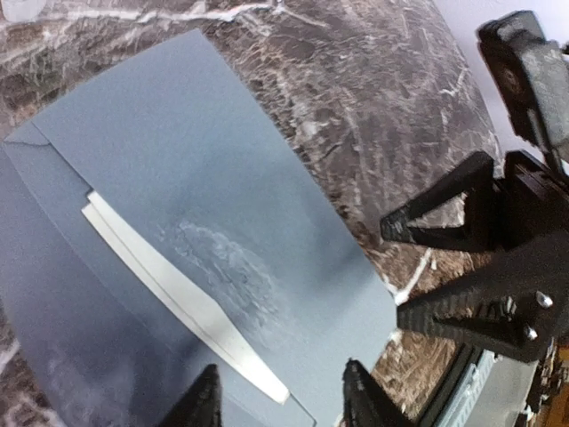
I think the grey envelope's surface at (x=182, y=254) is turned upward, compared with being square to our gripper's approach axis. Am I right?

yes

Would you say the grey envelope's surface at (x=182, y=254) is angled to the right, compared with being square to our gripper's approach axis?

yes

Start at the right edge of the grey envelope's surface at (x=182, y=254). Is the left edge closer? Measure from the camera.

yes

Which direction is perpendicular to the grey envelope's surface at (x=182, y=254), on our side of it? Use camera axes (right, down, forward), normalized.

[0.56, -0.12, -0.82]

